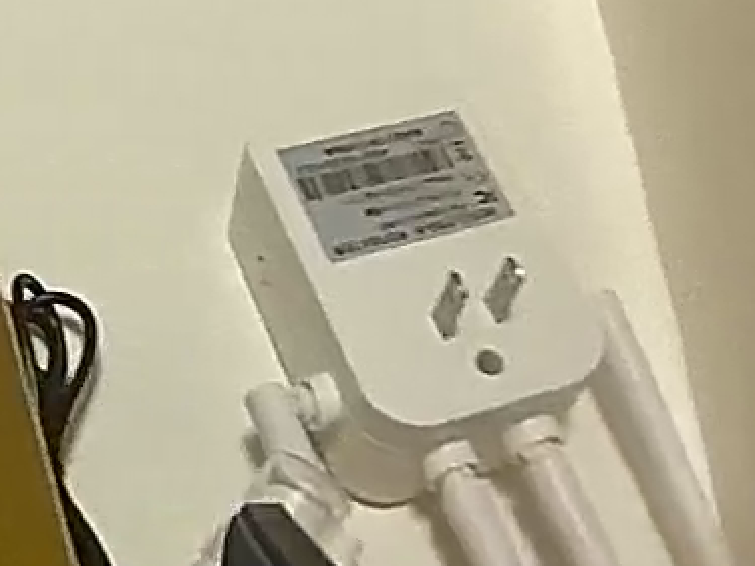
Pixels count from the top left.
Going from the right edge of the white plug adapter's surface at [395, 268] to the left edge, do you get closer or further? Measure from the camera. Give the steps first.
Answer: Normal (right, down, forward): x=0.20, y=-0.55, z=-0.81
Result: Closer
